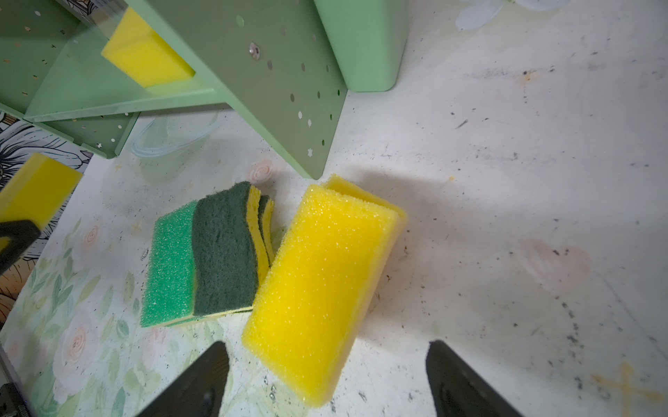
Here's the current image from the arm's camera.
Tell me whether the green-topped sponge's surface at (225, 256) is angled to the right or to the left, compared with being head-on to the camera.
left
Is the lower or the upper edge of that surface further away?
upper
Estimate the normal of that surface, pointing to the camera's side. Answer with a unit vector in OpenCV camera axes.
(-0.34, -0.34, -0.88)
